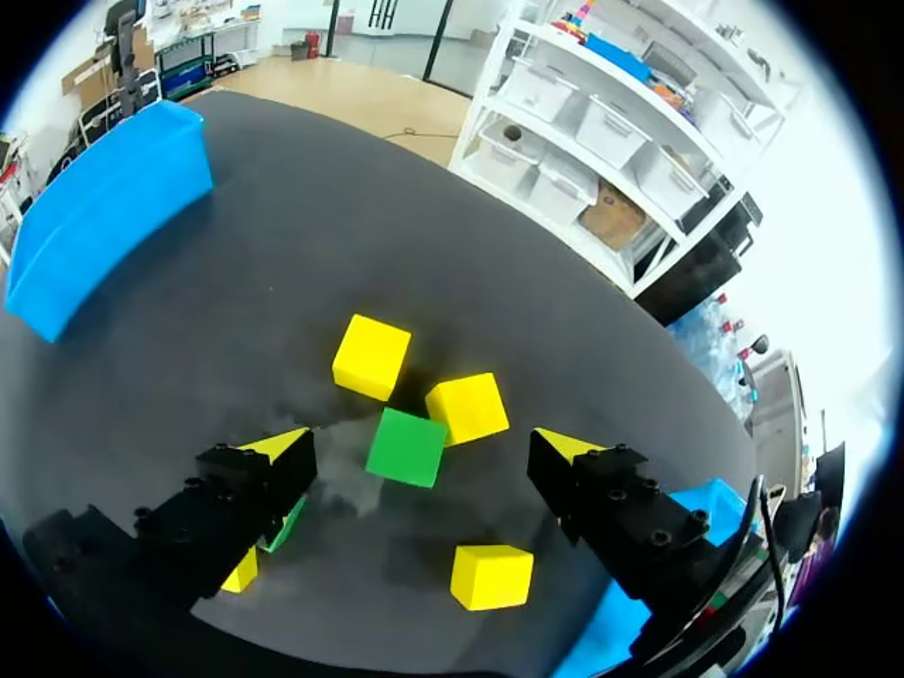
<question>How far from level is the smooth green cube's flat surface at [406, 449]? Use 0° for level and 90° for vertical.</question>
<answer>2°</answer>
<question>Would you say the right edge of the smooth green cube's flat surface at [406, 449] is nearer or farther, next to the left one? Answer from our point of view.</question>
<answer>farther</answer>
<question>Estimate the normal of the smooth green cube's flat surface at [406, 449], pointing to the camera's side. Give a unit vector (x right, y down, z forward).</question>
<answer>(0.29, -0.39, -0.88)</answer>
